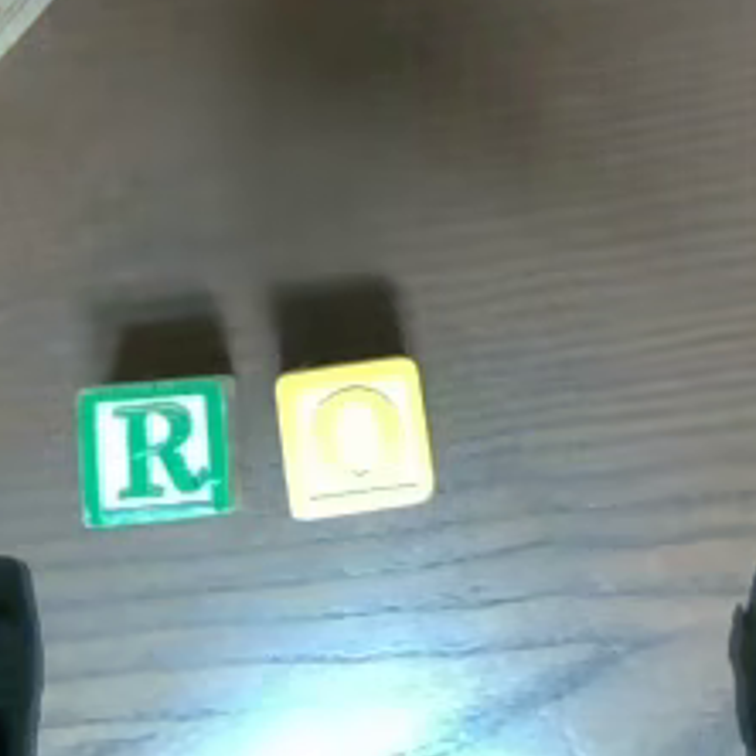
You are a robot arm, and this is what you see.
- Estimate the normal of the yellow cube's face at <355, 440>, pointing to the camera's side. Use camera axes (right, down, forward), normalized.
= (0.04, 0.07, -1.00)
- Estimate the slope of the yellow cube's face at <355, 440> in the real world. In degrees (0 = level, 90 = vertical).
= 3 deg
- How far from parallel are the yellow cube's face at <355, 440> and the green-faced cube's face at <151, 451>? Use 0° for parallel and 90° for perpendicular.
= 2 deg
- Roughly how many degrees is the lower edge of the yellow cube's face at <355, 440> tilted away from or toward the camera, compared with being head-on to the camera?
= away by 7 deg
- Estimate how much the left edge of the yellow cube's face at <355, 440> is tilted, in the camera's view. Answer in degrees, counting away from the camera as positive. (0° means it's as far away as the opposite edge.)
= -1
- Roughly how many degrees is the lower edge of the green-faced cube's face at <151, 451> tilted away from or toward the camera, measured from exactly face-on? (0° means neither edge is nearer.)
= away by 7 deg
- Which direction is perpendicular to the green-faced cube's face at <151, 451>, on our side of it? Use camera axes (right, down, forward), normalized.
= (0.06, 0.06, -1.00)
